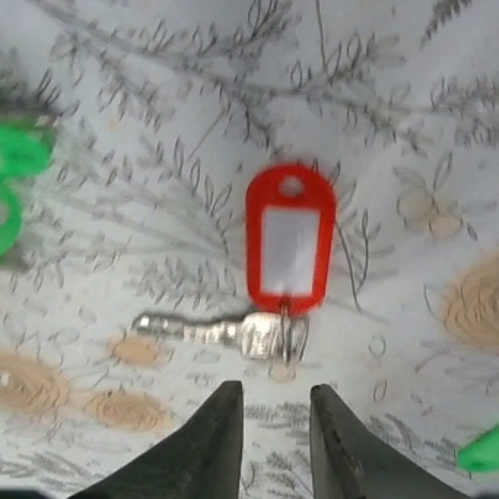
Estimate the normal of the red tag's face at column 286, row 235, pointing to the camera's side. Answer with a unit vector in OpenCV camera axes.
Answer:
[-0.07, 0.64, -0.76]
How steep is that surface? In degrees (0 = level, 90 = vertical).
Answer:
1°.
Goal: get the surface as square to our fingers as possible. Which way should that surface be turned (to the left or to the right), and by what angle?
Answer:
Turn it right by 2°.
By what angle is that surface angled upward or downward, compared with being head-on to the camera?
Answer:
Down by 39°.
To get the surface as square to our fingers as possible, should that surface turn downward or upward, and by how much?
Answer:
Turn it down by 3°.
